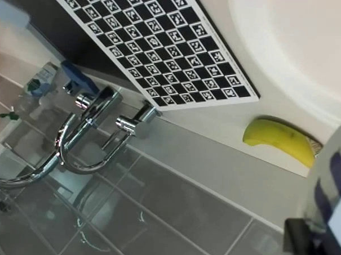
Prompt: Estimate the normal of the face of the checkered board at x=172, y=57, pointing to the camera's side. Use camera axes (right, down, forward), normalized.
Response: x=-0.44, y=0.78, z=-0.45

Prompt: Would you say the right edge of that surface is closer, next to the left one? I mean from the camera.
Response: Yes

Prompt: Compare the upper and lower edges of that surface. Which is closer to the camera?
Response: The upper edge

